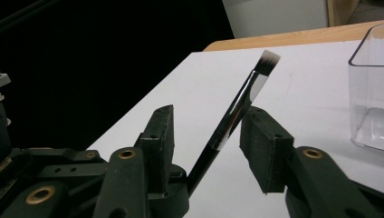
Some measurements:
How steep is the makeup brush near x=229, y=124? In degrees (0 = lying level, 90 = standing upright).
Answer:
38°.
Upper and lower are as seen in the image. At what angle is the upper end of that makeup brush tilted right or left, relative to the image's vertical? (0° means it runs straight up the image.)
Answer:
Right by 33°.
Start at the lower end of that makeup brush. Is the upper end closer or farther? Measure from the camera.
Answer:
Closer.
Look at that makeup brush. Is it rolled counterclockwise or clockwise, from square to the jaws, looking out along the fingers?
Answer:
Clockwise.
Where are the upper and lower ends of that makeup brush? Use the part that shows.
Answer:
x=274, y=53 and x=184, y=193
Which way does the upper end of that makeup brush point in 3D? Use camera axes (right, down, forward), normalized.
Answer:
x=0.41, y=-0.80, z=-0.43
